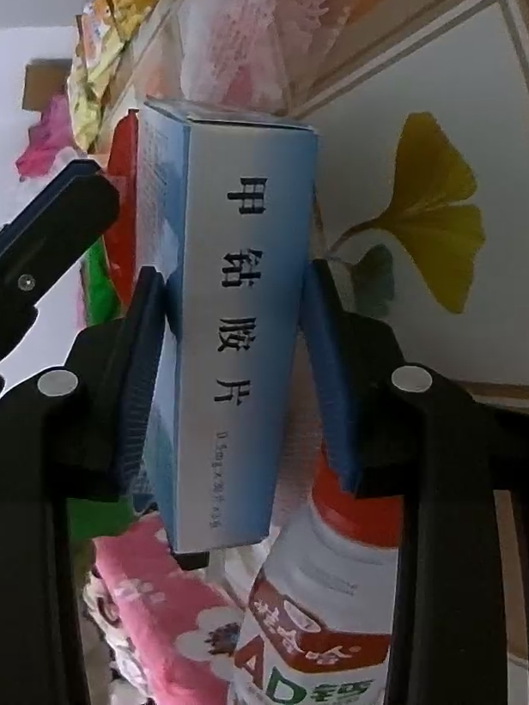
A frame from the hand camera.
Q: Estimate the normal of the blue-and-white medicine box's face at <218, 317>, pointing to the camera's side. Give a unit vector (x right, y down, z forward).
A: x=0.24, y=0.44, z=-0.86
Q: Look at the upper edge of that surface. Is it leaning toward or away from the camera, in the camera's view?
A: toward
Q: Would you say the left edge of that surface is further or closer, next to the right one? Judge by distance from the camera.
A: closer
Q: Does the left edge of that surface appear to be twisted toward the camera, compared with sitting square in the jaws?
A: yes
